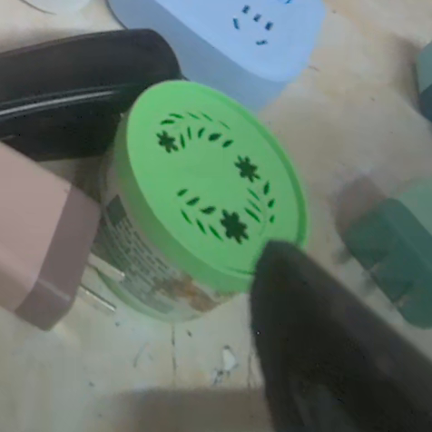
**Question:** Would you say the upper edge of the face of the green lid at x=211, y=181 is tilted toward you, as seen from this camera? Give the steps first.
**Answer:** Normal (right, down, forward): (0.54, -0.42, -0.73)
Result: no

